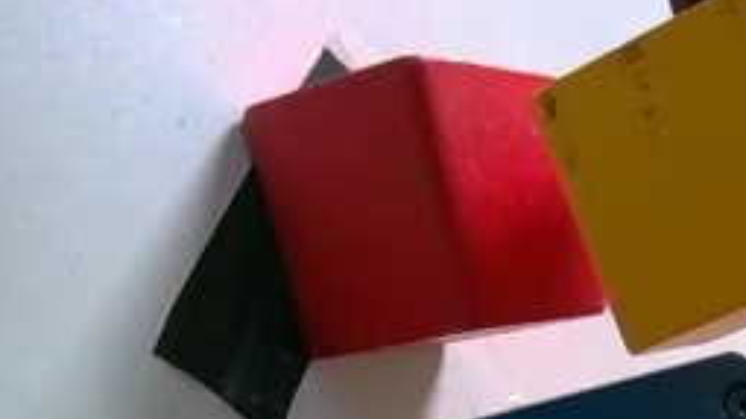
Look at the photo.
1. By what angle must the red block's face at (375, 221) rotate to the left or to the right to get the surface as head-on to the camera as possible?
turn it to the right by 44 degrees
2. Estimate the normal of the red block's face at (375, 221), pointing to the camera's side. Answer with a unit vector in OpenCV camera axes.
(-0.69, 0.09, -0.72)
